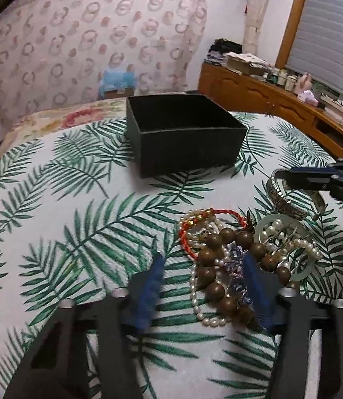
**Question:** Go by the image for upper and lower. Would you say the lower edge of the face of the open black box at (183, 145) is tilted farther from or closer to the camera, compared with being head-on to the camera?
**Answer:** farther from the camera

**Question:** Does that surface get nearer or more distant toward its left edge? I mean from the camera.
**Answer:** nearer

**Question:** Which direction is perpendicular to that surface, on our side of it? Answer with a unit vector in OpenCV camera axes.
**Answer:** (0.33, 0.72, -0.61)

